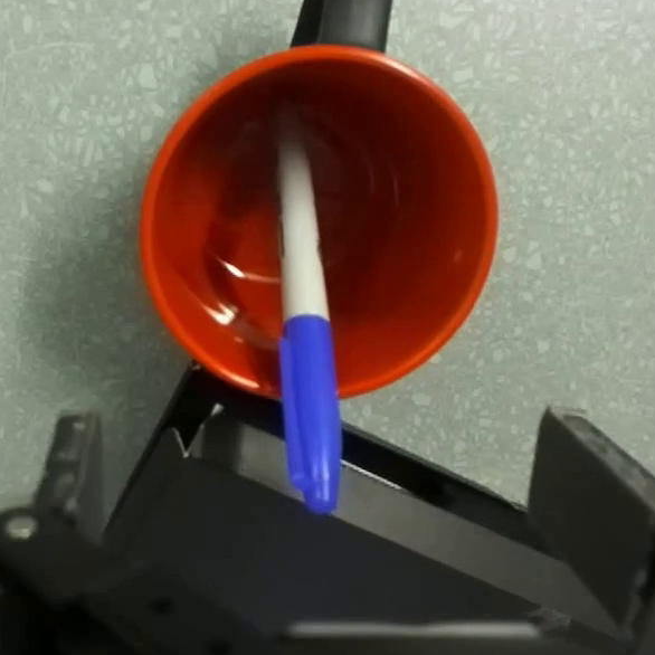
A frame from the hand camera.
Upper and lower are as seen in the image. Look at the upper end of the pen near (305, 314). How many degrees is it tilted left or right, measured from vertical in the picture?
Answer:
left by 3°
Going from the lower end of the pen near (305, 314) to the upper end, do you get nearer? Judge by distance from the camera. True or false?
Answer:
false
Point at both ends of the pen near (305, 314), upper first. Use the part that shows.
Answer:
(293, 114) and (318, 512)
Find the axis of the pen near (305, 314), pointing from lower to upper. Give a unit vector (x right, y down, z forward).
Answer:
[-0.06, -0.84, 0.54]
